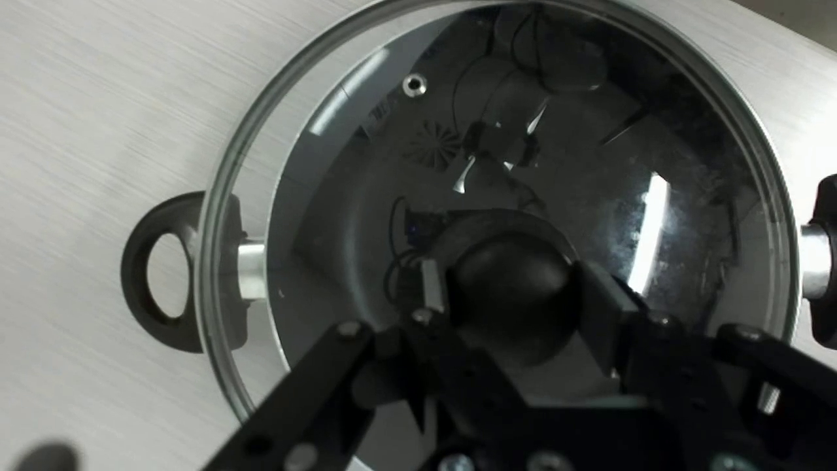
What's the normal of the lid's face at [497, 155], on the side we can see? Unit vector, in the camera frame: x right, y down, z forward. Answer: [-0.04, 0.06, -1.00]
